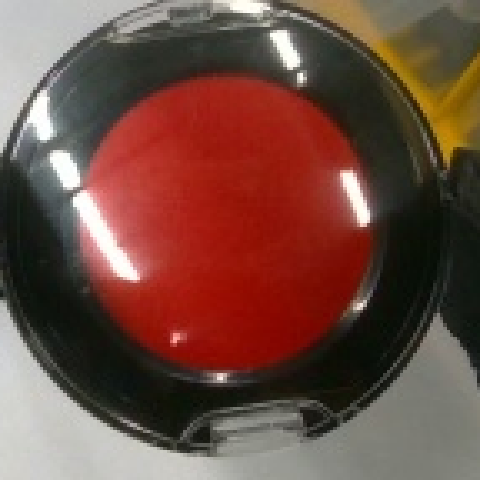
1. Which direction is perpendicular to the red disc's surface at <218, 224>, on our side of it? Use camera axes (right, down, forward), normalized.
(0.11, 0.05, -0.99)
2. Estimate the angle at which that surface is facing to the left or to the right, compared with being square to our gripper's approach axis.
to the left by 1°
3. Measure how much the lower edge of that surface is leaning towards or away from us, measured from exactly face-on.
away from us by 1°
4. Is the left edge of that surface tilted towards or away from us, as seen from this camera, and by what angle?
towards us by 5°
